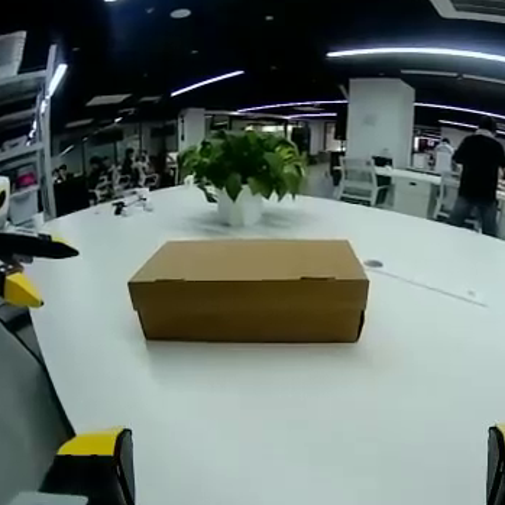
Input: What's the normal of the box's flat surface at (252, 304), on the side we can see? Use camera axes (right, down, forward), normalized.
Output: x=-0.11, y=0.36, z=-0.93
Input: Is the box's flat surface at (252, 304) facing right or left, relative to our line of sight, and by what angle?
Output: 7° left.
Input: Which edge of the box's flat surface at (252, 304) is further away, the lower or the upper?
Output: The lower edge.
